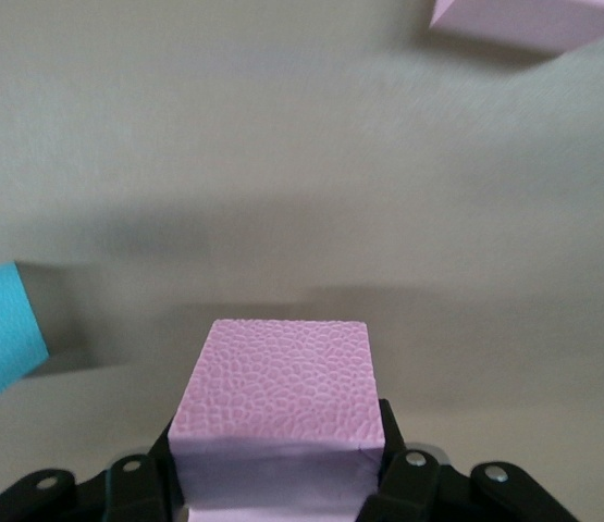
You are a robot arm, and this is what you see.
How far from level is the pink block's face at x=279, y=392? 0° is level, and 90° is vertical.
79°
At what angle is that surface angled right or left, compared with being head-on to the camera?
3° left
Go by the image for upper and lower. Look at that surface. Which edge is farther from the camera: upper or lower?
upper
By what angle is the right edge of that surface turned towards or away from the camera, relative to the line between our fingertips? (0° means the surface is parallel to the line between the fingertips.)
1° away
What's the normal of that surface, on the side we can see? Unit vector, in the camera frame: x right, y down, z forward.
(0.00, -0.90, -0.43)
